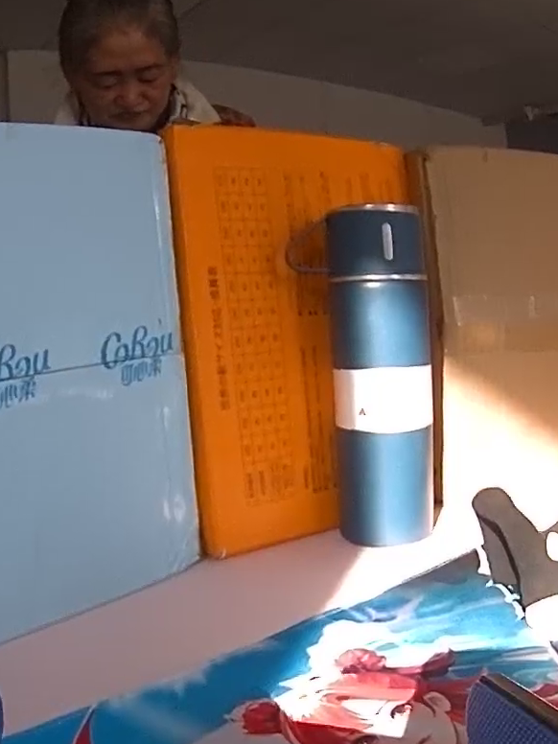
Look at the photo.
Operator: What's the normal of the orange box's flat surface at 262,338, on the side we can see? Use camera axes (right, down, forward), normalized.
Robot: x=0.55, y=0.00, z=-0.84
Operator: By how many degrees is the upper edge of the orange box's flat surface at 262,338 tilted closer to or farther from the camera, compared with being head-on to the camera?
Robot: 3° farther.
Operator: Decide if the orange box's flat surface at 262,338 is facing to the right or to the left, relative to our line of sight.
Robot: Right.
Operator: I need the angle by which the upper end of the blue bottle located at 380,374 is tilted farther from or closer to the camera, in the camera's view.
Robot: 7° closer.
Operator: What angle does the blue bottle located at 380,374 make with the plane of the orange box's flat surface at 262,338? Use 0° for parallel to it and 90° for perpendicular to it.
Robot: 2°.
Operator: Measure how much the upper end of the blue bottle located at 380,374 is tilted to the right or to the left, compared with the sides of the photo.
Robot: 4° left.
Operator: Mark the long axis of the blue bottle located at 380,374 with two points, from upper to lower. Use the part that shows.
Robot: 365,204 and 389,545
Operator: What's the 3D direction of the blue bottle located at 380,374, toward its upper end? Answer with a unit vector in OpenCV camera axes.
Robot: x=-0.09, y=-0.99, z=-0.10
